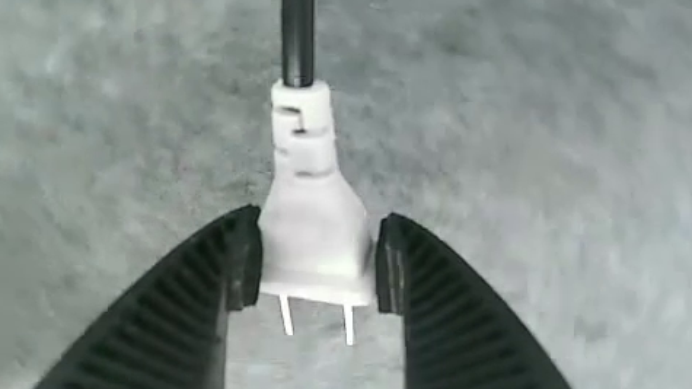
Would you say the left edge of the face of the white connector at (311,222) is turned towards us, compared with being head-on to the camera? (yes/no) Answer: No
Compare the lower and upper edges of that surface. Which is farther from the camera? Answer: Lower
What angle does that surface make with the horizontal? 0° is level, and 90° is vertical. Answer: 3 degrees
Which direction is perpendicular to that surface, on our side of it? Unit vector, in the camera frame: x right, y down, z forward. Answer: [-0.10, 0.54, -0.84]
